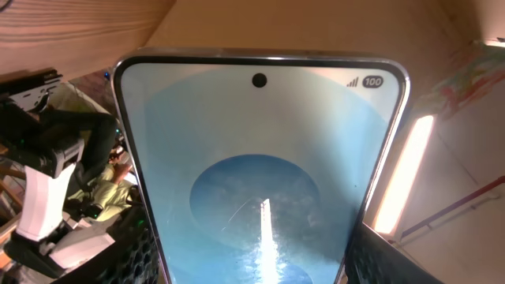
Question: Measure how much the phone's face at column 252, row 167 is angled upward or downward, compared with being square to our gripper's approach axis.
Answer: 2° down

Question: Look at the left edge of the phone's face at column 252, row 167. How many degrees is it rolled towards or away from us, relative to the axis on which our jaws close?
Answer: 1° away

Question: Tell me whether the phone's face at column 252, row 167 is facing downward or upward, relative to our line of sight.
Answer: down

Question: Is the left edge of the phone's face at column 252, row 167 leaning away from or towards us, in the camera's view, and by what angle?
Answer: 2° away

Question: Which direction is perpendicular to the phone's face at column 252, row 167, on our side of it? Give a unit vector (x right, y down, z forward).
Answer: [-0.03, 0.47, -0.88]

